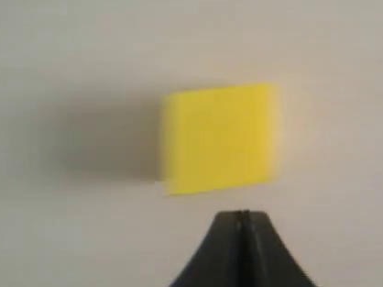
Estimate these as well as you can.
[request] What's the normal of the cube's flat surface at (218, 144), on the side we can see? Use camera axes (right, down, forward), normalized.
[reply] [-0.05, -0.02, -1.00]
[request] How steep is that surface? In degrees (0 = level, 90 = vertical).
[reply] 5 deg
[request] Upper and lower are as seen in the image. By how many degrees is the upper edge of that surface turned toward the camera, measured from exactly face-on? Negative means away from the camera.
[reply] -1
